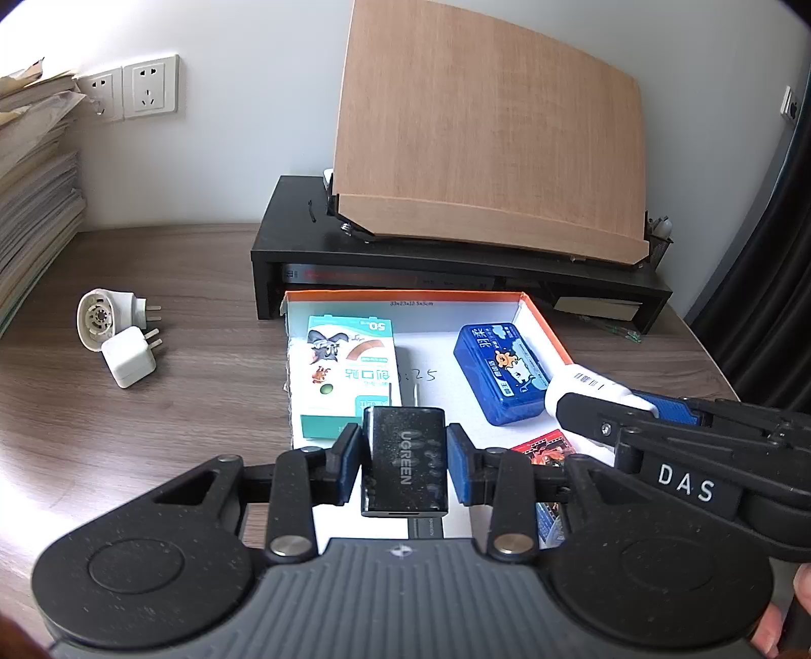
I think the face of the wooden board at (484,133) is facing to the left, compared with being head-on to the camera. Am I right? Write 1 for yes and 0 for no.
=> 0
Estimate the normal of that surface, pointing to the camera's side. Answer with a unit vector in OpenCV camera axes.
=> x=0.23, y=0.21, z=-0.95
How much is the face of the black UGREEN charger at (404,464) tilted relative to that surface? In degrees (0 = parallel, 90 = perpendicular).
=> 49°
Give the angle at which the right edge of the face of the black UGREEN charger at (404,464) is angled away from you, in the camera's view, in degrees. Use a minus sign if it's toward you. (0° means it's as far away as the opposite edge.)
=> 3
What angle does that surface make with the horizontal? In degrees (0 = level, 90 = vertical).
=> 14°
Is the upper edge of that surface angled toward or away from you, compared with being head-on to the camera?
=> away
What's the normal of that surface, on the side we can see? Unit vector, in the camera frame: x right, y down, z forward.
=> x=0.05, y=-0.59, z=-0.81
